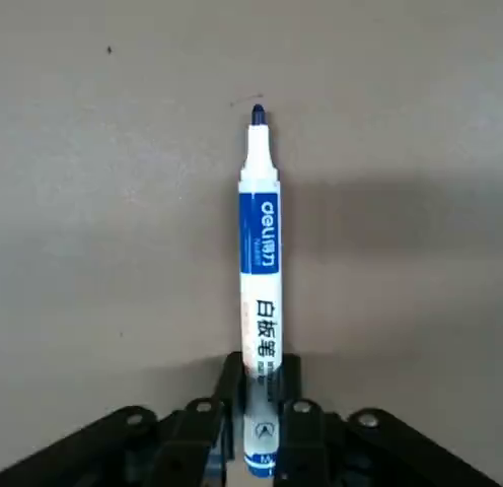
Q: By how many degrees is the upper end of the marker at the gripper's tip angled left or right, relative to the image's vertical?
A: 0 degrees
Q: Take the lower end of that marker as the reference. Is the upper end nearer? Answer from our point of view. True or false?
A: true
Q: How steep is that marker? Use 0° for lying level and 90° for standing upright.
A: 2 degrees
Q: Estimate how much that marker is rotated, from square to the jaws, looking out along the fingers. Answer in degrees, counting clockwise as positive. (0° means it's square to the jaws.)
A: 0
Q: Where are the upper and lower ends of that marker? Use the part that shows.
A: column 260, row 105 and column 263, row 476
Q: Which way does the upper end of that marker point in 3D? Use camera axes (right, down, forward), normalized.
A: x=-0.01, y=-1.00, z=-0.08
